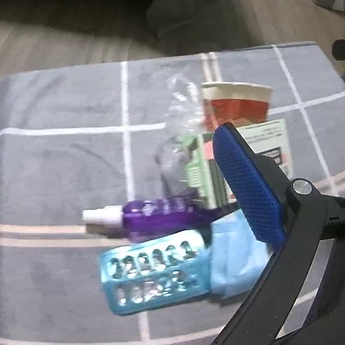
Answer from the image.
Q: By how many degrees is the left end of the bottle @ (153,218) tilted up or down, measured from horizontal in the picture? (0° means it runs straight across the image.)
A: 3° down
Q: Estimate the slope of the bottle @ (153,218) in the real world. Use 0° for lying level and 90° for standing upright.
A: 2°
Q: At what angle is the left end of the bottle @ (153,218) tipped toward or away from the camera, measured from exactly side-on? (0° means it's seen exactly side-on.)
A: 5° toward the camera
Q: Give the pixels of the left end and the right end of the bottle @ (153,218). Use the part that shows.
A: (82,218) and (224,210)
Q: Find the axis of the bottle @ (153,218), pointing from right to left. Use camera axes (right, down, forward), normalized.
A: x=-0.99, y=0.05, z=-0.14
